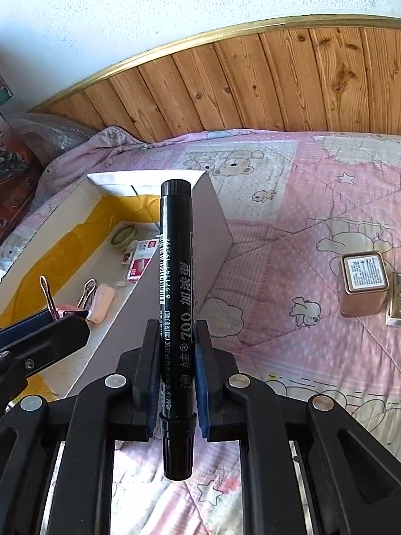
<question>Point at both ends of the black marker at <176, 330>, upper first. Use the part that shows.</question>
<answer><176, 179> and <177, 480></answer>
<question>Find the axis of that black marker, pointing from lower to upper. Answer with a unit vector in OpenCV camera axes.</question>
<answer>(-0.02, -0.99, 0.14)</answer>
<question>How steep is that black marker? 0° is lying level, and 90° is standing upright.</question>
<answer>27 deg</answer>
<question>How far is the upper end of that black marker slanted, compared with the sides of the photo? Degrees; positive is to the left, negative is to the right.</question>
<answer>0</answer>
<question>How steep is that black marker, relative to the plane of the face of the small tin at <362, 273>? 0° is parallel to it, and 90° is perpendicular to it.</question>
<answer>27 deg</answer>
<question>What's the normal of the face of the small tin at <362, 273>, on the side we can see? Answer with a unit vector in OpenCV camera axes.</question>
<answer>(-0.34, -0.56, -0.76)</answer>
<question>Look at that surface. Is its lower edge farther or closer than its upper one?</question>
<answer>closer</answer>
